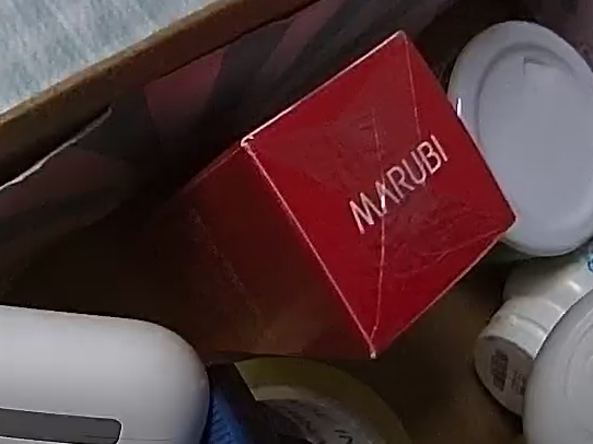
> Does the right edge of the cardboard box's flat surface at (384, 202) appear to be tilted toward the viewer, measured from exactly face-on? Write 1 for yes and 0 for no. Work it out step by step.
Normal (right, down, forward): (0.40, -0.18, -0.90)
Result: 0
